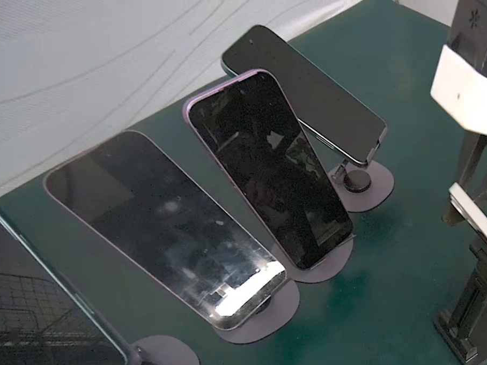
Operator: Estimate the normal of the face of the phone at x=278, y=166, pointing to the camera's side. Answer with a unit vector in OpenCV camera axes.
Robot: [0.33, 0.13, -0.93]
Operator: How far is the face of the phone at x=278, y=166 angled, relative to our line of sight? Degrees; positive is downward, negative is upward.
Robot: 7
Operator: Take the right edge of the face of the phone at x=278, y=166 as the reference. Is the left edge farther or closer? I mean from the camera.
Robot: Closer.
